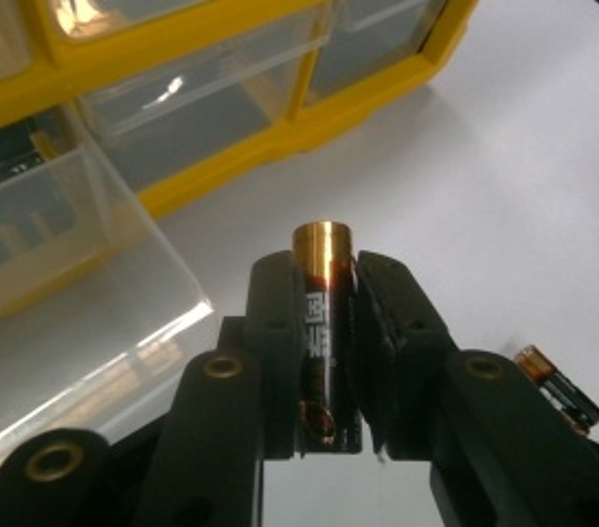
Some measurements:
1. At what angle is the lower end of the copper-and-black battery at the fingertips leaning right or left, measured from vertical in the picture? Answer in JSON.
{"direction": "right", "degrees": 1}
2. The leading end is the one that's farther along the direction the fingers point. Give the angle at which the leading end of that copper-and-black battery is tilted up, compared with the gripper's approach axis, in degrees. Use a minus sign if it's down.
43
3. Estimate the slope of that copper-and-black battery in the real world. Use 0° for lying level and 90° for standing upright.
4 degrees.
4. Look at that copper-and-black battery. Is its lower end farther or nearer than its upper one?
Nearer.
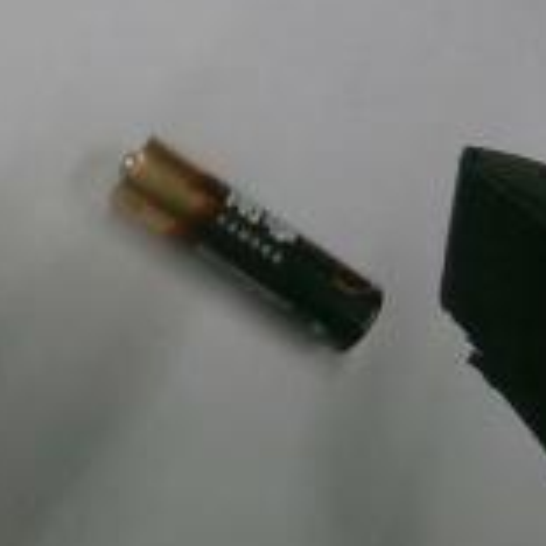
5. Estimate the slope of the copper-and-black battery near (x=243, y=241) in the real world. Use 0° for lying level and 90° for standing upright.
2 degrees.
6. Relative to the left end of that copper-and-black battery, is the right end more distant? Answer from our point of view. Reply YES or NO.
YES
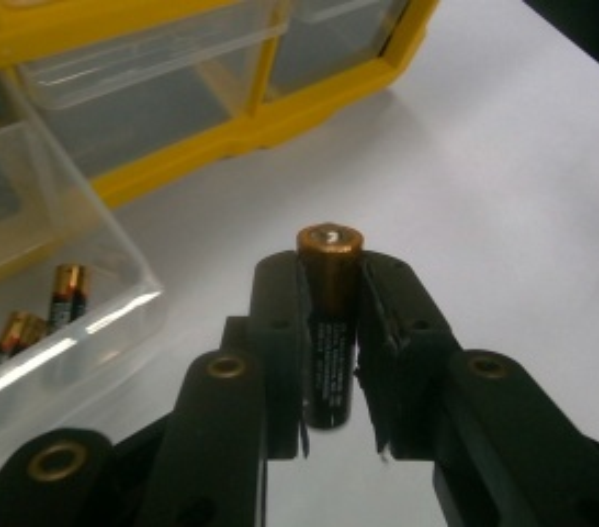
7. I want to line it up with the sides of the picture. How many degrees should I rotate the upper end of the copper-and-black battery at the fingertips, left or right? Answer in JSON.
{"turn": "left", "degrees": 2}
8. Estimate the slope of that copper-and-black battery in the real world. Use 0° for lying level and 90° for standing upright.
43 degrees.
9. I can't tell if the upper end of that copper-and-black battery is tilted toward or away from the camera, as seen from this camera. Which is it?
Toward.
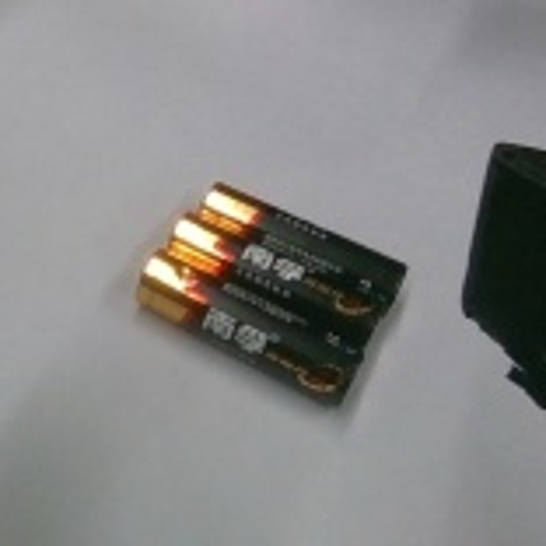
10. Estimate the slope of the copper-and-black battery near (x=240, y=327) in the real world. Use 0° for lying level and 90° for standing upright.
1 degree.
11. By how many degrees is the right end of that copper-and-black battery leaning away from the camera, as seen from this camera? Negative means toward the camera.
-6
